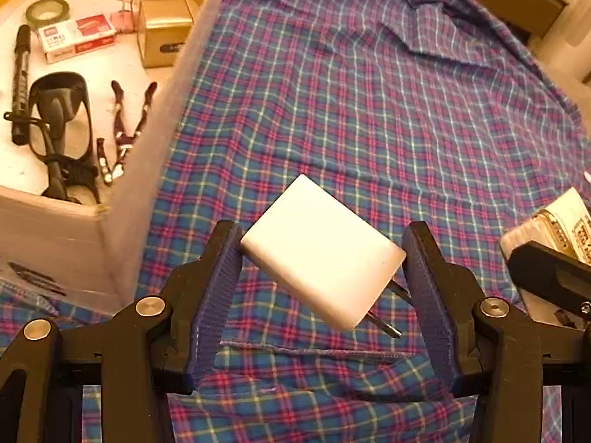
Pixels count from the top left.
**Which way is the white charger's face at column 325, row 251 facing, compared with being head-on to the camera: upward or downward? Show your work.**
Normal (right, down, forward): x=0.07, y=-0.30, z=-0.95
Result: Upward

